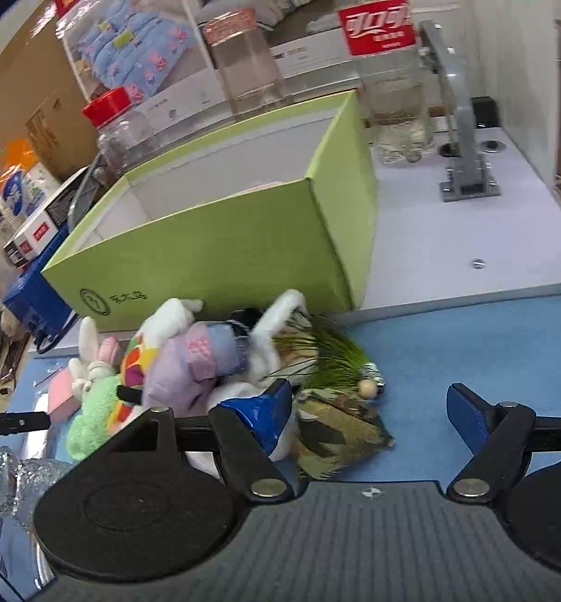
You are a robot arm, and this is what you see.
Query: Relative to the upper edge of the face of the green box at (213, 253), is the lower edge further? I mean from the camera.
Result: yes
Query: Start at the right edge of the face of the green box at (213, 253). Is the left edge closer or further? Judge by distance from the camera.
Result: further
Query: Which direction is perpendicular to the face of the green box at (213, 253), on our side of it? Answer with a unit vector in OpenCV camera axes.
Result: x=-0.24, y=0.76, z=-0.60
